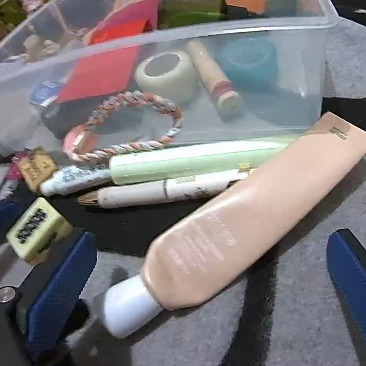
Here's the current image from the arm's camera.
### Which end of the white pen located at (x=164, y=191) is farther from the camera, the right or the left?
The left end.

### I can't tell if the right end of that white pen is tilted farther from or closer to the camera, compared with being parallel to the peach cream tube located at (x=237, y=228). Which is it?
Closer to the camera.

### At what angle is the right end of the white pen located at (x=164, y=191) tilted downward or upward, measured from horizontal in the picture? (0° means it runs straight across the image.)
Upward by 8 deg.

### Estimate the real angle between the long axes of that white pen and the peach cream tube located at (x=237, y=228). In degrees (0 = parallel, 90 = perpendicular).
33 deg.

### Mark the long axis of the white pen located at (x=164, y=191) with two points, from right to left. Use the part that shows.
(x=249, y=177) and (x=79, y=203)

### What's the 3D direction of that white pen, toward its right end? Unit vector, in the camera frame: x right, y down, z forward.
x=0.96, y=-0.15, z=-0.24

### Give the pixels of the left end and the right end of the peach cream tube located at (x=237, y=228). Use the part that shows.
(x=102, y=323) and (x=362, y=119)

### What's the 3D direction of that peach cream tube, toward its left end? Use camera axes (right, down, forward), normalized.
x=-0.81, y=0.58, z=-0.10

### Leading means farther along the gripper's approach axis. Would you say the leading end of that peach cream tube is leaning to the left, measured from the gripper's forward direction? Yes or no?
No.

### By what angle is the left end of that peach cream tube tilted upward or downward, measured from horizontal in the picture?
Downward by 38 deg.

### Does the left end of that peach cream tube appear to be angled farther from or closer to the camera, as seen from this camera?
Closer to the camera.

